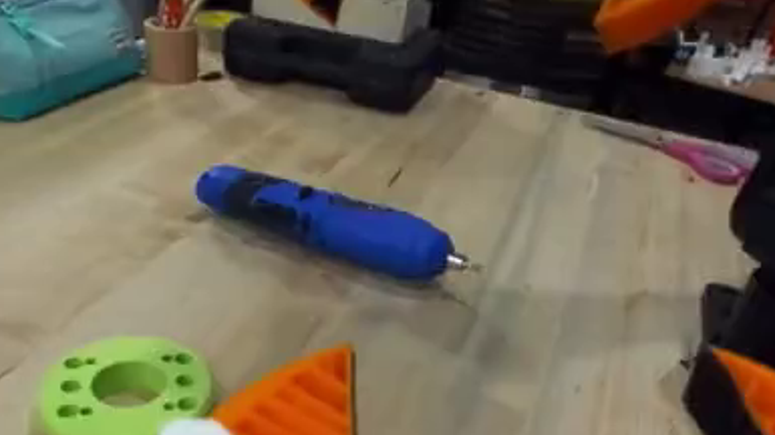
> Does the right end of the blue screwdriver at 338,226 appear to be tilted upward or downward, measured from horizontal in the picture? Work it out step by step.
Ends: right 476,270; left 197,181
Result: downward
